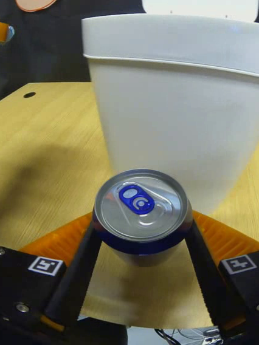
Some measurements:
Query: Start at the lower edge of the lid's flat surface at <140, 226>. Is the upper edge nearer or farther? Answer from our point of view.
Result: farther
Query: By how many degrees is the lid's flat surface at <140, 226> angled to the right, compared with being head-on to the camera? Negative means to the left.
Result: -1
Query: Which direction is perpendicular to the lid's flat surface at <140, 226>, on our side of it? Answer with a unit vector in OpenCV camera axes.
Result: x=-0.06, y=-0.48, z=-0.88
